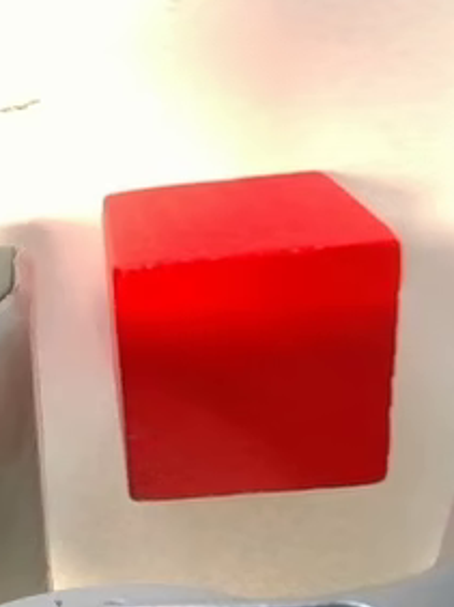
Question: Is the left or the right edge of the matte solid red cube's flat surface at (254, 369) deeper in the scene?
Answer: The right edge.

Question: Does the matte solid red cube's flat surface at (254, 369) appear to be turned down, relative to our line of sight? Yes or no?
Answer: Yes.

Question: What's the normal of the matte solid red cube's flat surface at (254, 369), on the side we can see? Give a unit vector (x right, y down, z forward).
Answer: (0.18, 0.35, -0.92)

